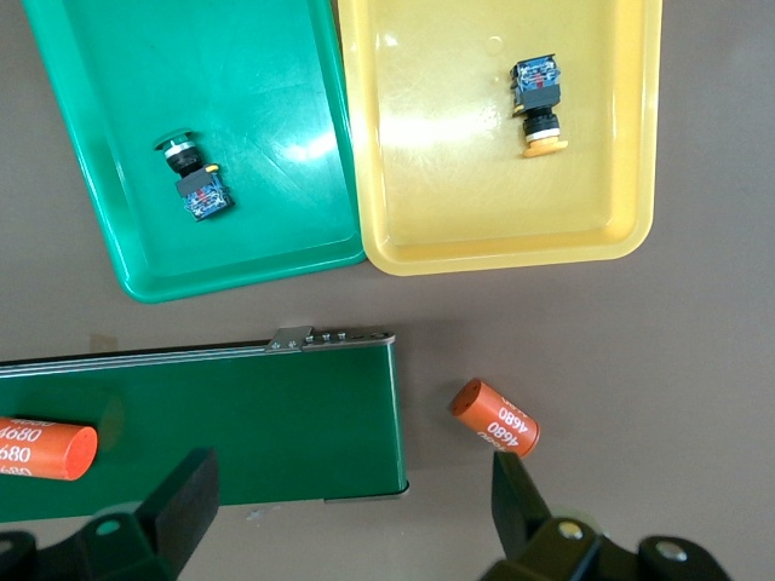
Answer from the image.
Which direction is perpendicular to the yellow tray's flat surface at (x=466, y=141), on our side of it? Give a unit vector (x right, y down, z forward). (-0.02, 0.23, -0.97)
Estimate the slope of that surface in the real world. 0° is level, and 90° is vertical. 0°
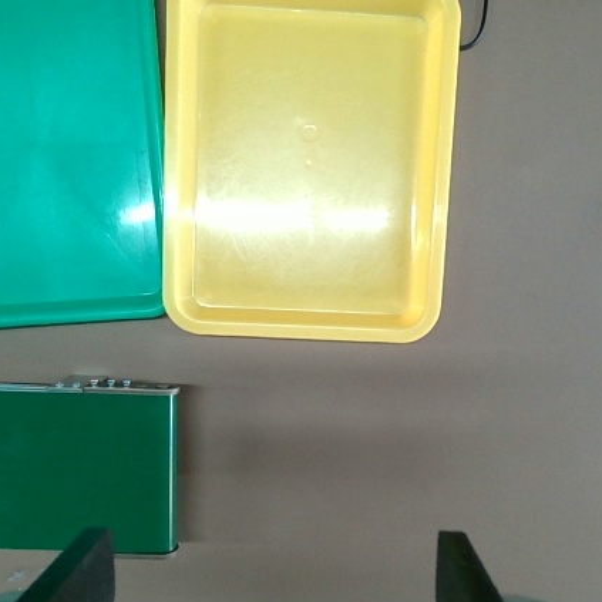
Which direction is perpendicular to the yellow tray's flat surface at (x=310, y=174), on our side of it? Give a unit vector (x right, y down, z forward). (0.00, 0.05, -1.00)
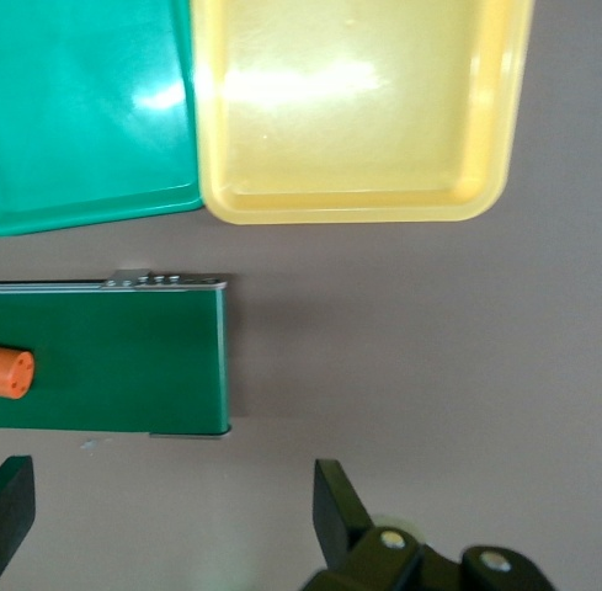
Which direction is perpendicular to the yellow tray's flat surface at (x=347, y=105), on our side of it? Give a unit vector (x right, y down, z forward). (0.06, 0.32, -0.95)
